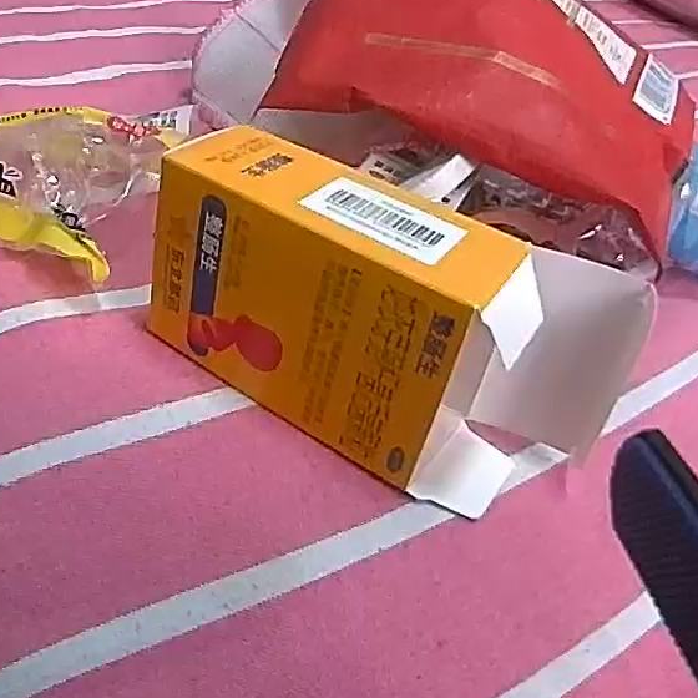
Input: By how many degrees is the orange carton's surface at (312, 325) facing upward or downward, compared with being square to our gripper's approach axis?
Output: down by 6 degrees
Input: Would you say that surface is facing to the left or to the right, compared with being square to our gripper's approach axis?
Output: left
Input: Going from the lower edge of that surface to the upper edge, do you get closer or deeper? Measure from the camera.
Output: closer
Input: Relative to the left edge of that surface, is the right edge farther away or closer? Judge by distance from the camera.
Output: closer
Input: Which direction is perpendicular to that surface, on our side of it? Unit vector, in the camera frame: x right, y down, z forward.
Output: x=-0.50, y=0.43, z=-0.76
